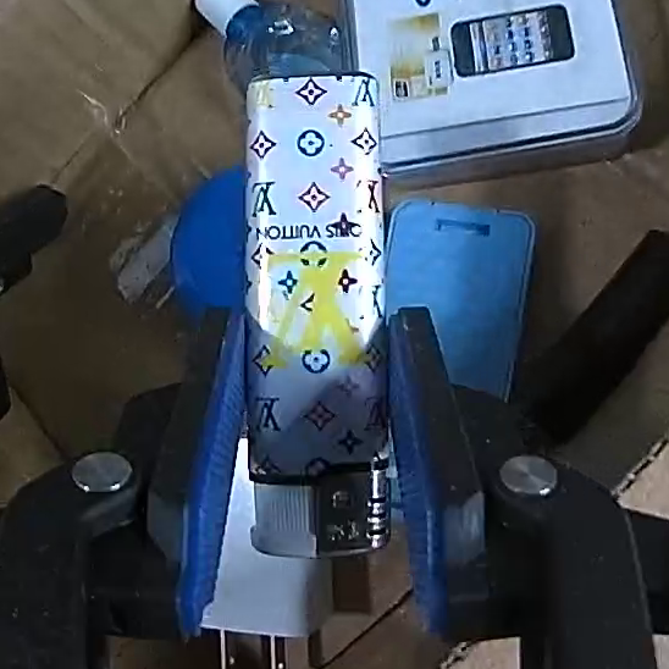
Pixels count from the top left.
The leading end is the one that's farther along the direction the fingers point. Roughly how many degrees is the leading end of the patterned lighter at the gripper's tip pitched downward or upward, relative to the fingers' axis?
61 deg up

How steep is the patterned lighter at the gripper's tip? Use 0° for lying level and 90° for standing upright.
6 deg

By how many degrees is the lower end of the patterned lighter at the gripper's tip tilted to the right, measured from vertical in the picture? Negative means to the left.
0

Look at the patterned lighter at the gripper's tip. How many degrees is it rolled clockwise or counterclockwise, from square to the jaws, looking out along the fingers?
1 deg CCW

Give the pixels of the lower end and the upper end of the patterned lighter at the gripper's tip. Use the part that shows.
[318, 556] and [313, 73]

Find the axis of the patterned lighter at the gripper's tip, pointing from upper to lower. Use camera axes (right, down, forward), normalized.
[0.01, 1.00, 0.01]

